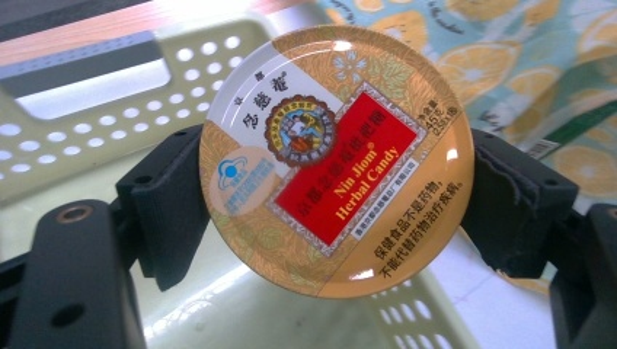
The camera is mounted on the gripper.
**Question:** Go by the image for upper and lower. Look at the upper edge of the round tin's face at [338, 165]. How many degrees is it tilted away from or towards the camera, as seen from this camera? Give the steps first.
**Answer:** Normal (right, down, forward): (0.01, -0.02, -1.00)
Result: 3° away from the camera

